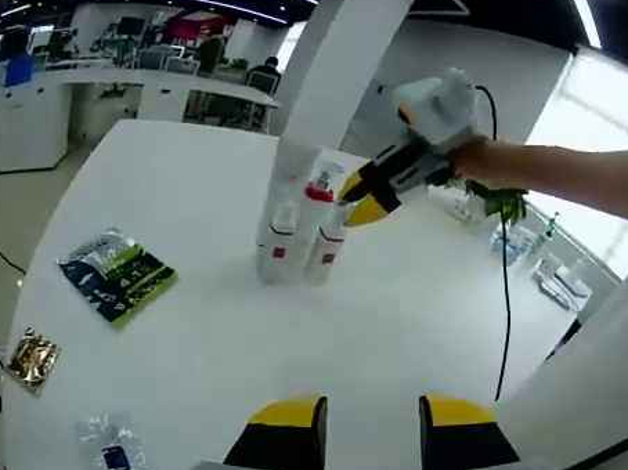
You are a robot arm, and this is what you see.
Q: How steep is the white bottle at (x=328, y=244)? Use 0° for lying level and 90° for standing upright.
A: 84°
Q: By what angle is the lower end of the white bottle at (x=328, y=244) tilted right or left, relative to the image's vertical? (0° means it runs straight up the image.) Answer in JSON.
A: {"direction": "left", "degrees": 23}
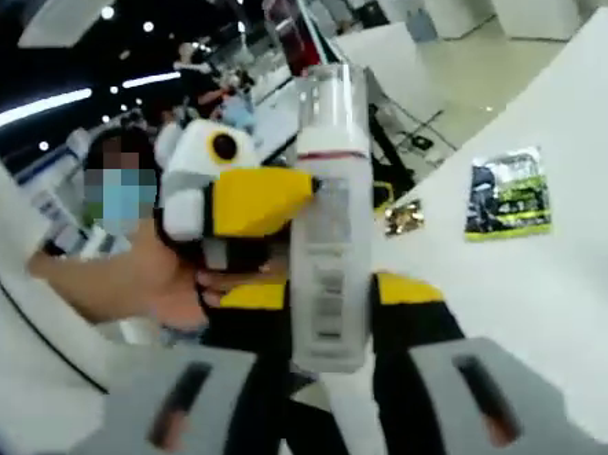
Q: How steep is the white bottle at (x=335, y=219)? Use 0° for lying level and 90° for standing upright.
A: 42°
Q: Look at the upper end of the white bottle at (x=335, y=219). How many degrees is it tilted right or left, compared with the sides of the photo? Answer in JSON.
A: {"direction": "right", "degrees": 2}
